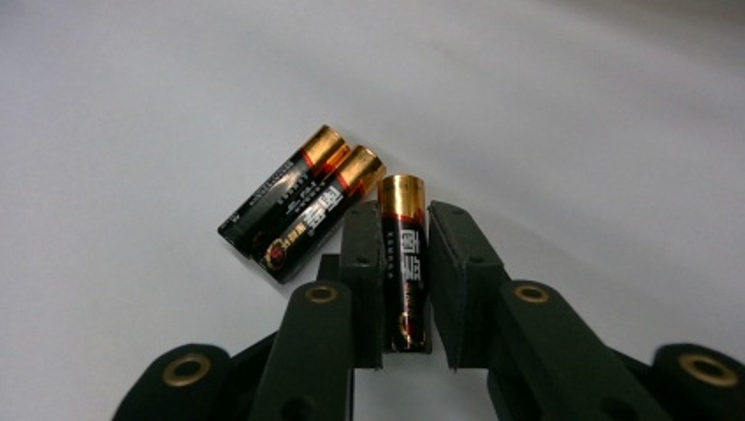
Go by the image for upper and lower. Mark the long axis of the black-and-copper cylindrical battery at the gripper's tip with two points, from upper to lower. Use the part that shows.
(402, 175) and (407, 351)

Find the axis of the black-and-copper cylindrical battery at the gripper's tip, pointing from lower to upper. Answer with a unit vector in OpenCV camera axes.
(0.01, -0.93, 0.36)

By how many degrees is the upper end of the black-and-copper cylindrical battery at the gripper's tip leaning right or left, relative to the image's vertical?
Left by 1°

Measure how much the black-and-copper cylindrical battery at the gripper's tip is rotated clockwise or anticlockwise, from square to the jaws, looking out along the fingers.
0°

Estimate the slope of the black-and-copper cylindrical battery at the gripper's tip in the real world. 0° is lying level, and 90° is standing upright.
4°

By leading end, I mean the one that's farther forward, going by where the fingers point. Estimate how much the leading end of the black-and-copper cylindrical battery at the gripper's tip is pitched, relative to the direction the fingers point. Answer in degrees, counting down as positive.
-51

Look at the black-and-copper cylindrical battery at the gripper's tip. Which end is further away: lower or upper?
The upper end

